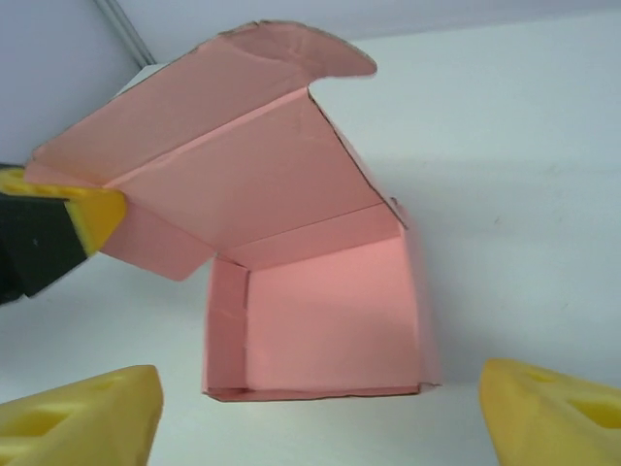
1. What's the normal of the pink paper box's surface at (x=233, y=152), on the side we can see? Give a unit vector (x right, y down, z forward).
[0.04, 0.87, -0.50]
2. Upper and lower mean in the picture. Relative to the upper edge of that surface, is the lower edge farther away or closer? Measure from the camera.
Farther away
